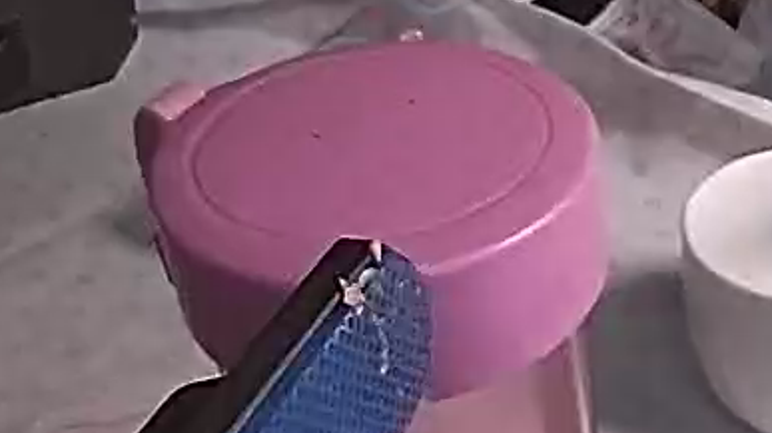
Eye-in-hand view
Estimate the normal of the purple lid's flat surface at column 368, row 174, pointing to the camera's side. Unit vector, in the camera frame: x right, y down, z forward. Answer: [-0.14, -0.80, -0.58]
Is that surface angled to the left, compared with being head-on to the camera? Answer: yep
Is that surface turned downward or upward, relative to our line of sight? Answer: up
